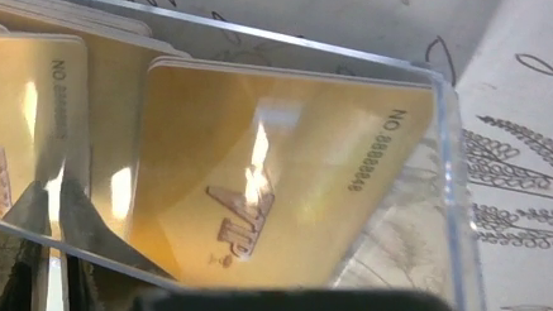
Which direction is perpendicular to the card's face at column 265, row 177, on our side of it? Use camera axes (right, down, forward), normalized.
[0.05, 0.58, -0.82]

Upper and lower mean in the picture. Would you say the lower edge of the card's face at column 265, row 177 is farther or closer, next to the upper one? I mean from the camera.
Farther

